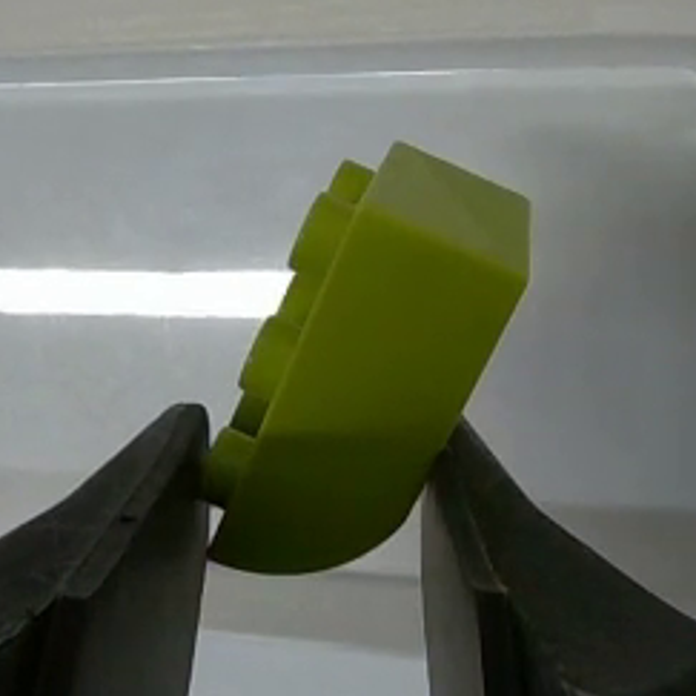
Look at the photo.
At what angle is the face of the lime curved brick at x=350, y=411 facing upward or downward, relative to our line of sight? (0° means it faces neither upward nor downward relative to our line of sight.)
29° down
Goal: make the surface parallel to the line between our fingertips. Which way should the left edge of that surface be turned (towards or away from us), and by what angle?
turn it 1° away from us
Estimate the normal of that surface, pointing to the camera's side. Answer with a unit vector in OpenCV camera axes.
(0.00, 0.44, -0.90)
